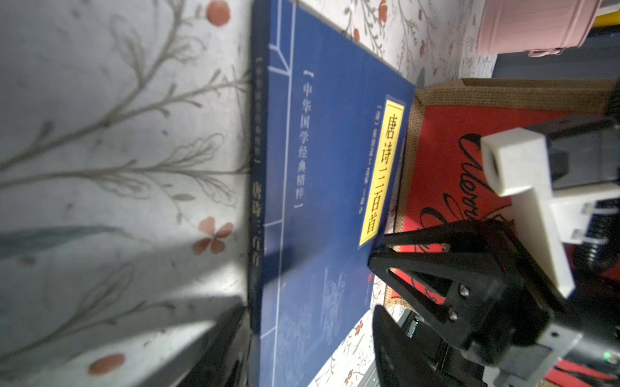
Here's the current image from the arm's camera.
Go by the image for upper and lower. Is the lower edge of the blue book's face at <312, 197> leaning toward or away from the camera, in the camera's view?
away

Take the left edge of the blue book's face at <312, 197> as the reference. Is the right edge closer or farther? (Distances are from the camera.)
farther

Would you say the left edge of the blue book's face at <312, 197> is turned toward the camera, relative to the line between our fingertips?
yes

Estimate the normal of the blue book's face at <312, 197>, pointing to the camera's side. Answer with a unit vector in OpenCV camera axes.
[0.75, 0.26, -0.61]

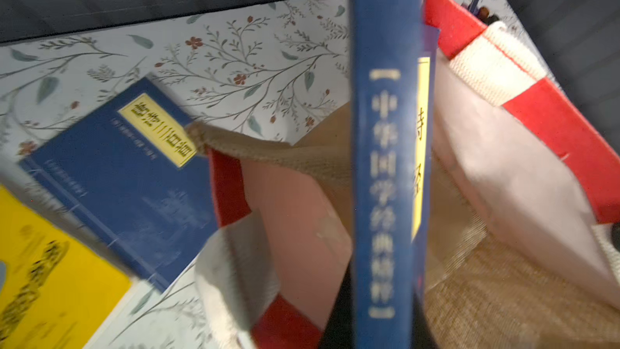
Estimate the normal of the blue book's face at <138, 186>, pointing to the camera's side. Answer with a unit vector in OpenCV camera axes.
[0.06, -0.15, -0.99]

